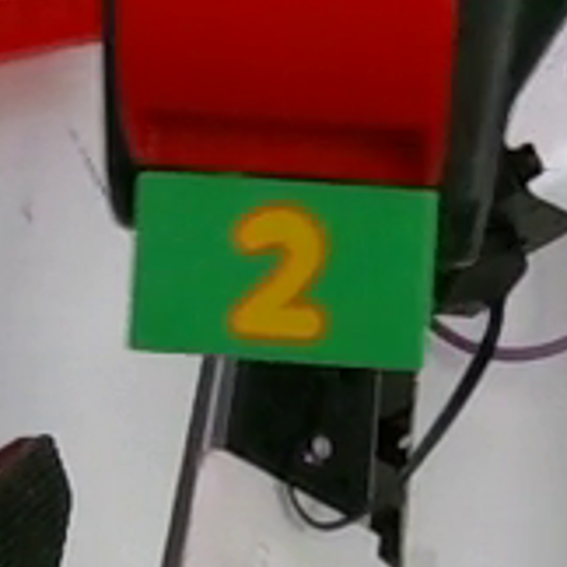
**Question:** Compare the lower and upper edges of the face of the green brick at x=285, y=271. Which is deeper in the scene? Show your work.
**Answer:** Normal (right, down, forward): (-0.05, 0.15, -0.99)
Result: the lower edge

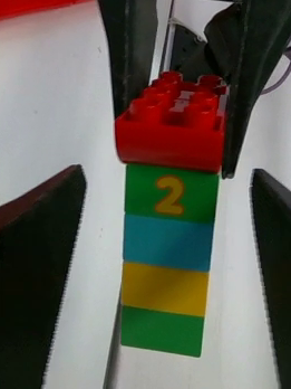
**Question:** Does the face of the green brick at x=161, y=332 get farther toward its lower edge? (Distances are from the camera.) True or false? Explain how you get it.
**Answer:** Normal (right, down, forward): (-0.20, 0.43, -0.88)
Result: true

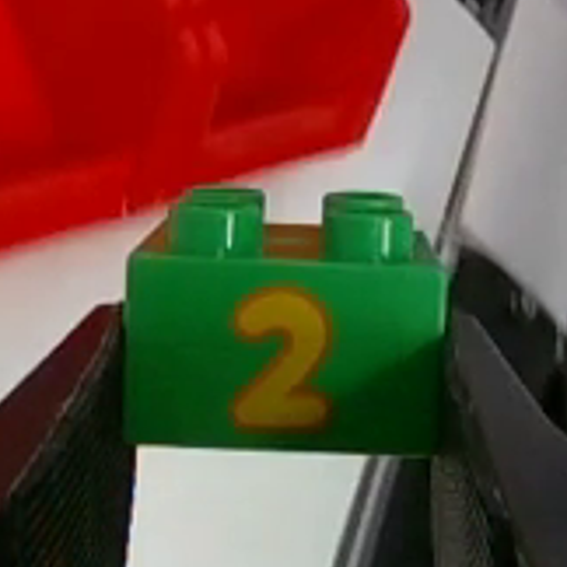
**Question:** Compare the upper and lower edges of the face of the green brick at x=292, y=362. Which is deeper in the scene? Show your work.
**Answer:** Normal (right, down, forward): (0.03, 0.11, -0.99)
Result: the lower edge

